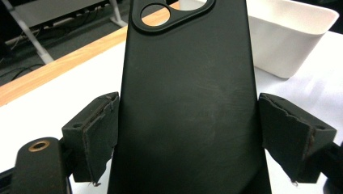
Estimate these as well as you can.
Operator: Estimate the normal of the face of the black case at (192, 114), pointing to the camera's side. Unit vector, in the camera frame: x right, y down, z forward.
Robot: x=-0.08, y=-0.24, z=-0.97
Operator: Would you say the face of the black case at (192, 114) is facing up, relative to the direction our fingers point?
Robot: Yes.
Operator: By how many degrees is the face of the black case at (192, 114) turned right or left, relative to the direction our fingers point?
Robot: 5° left.
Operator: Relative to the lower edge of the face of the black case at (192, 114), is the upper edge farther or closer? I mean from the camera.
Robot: Farther.
